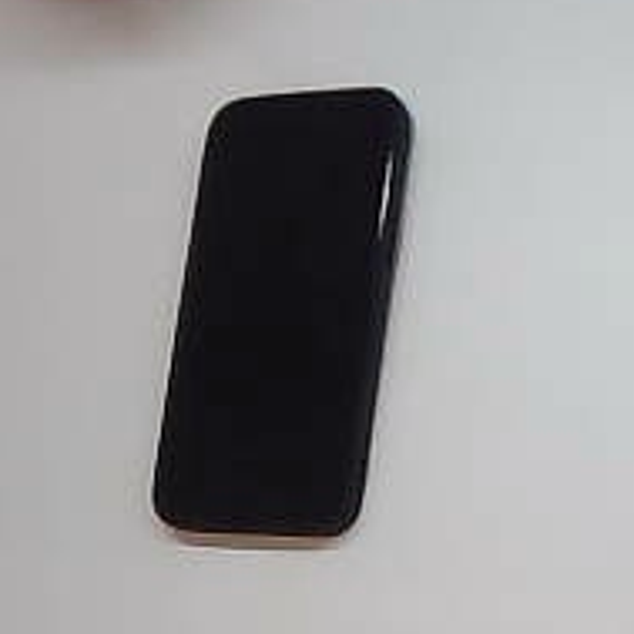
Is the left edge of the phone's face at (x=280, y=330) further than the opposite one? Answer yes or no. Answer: yes
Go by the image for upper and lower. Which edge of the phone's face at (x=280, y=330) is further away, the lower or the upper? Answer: upper
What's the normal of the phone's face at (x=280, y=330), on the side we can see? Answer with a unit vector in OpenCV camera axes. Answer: x=-0.47, y=-0.34, z=-0.82
